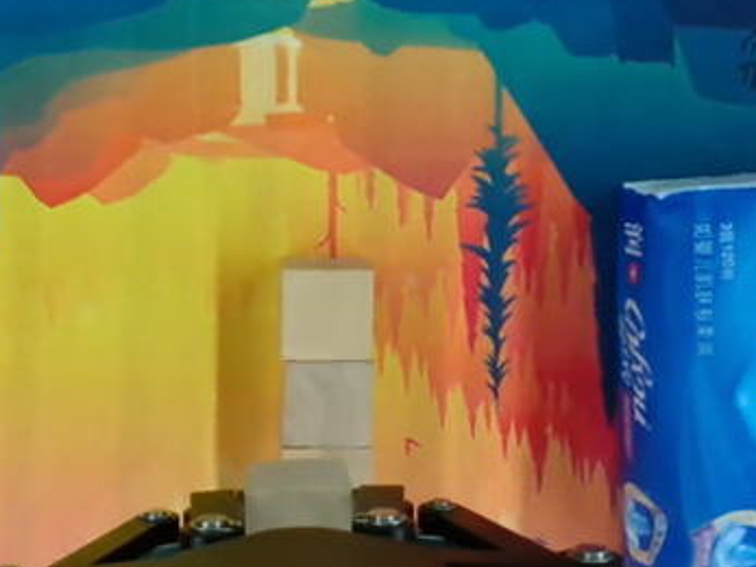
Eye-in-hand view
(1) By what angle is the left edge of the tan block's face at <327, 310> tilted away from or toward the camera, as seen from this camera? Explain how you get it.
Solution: Normal (right, down, forward): (0.12, 0.11, -0.99)
Result: 4° toward
